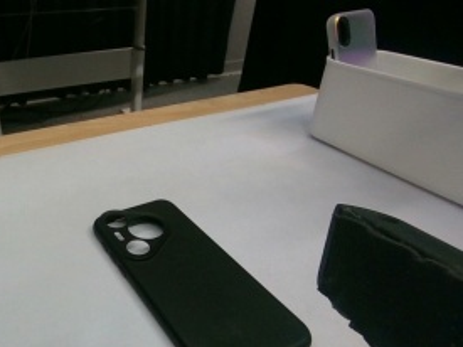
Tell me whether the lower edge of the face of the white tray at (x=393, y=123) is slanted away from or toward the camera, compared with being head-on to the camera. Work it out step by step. Normal (right, down, forward): (-0.74, 0.25, -0.62)
Result: Away
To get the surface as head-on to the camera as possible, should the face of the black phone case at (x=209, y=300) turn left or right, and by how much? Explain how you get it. Normal (right, down, forward): (0.18, -0.85, -0.49)
Result: Turn it left by 14 degrees
